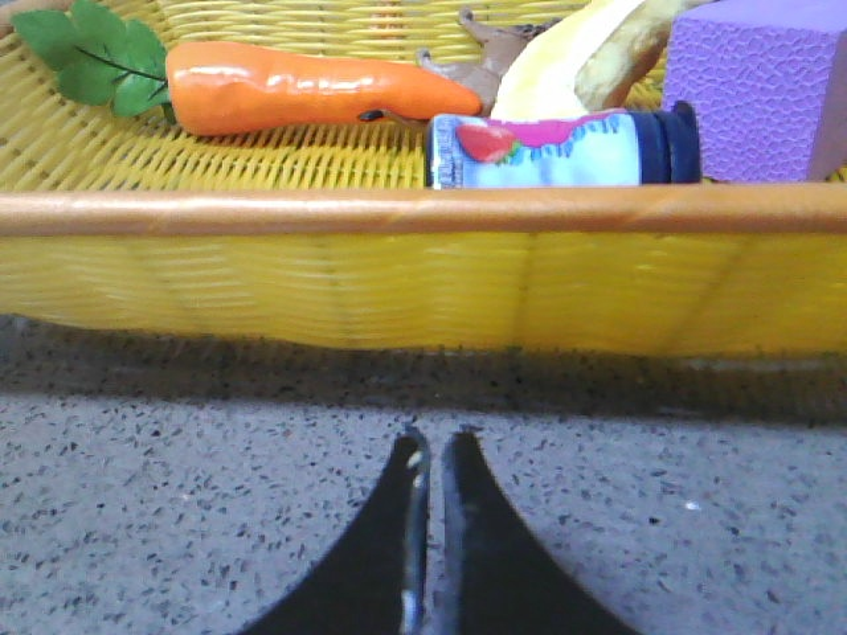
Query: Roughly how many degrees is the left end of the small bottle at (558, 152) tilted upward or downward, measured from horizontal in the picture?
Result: 1 deg downward.
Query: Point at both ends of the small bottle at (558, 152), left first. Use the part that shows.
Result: (426, 155) and (703, 149)
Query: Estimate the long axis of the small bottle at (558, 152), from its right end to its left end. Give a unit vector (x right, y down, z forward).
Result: x=-1.00, y=0.00, z=0.06
